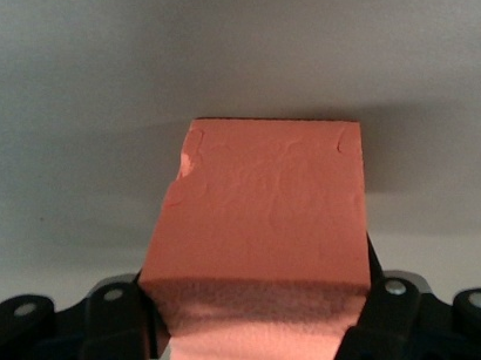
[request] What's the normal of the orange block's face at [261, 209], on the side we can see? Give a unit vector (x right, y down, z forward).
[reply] x=-0.10, y=-0.64, z=-0.76
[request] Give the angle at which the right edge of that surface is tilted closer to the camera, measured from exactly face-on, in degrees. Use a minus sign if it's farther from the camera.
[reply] 5
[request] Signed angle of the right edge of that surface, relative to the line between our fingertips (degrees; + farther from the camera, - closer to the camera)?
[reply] -1
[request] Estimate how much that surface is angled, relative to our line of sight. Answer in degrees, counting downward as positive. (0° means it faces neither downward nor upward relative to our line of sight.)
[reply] -36
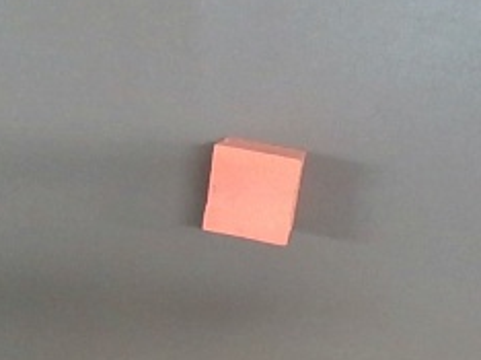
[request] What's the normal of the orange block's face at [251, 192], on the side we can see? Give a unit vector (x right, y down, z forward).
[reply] x=-0.14, y=0.13, z=-0.98
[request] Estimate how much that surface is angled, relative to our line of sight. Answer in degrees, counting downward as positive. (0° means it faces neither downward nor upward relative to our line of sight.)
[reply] 8
